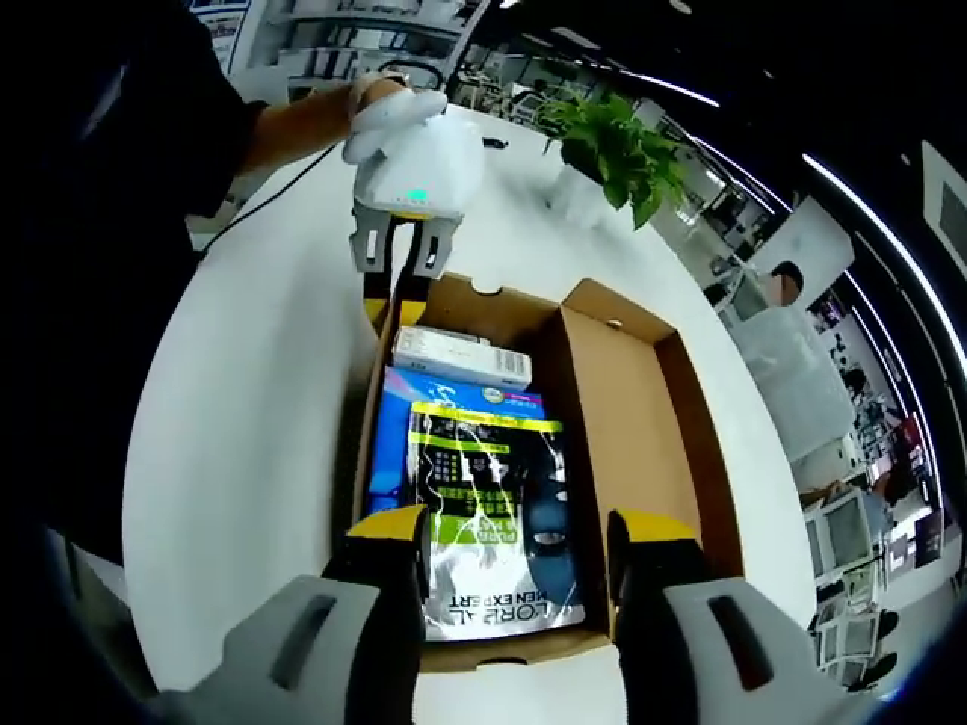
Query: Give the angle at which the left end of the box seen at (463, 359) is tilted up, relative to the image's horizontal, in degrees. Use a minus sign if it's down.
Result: 13
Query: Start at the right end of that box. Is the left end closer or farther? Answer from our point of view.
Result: Closer.
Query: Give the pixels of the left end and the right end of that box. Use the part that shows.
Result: (394, 344) and (532, 375)
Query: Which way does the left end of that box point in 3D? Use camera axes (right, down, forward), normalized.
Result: x=-0.94, y=-0.21, z=-0.26
